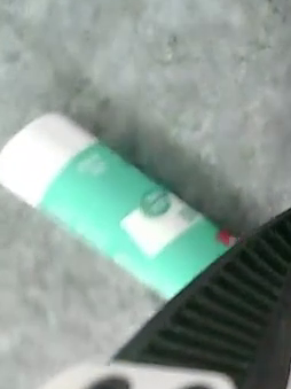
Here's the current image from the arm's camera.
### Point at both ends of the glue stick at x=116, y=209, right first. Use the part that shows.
x=208, y=272 and x=13, y=137

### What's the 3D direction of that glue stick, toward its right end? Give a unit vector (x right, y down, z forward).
(0.78, 0.60, -0.19)

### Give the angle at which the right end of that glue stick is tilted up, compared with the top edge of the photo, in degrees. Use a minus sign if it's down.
-35

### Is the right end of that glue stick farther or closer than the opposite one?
Closer

